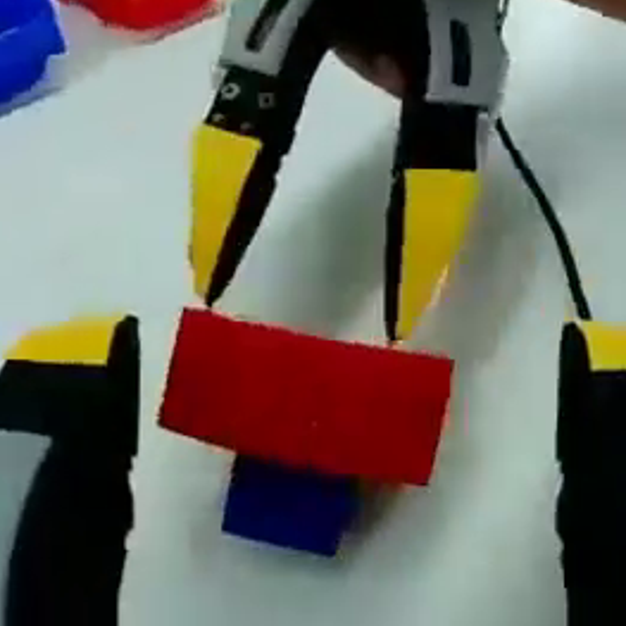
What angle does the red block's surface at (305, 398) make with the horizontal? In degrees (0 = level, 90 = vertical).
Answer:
30 degrees.
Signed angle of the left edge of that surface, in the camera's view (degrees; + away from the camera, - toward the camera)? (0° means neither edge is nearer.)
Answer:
2
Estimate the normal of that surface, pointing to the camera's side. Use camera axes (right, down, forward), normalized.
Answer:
x=-0.02, y=-0.05, z=-1.00
